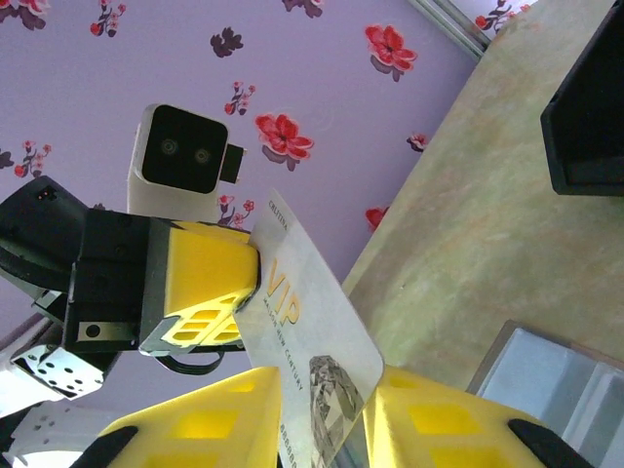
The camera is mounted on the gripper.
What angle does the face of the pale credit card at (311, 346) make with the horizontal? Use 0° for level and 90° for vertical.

27 deg

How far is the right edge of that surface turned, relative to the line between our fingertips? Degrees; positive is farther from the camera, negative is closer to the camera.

-53

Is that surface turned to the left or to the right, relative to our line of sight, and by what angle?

left by 55 deg

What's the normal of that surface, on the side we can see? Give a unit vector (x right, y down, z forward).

[-0.82, -0.17, -0.55]

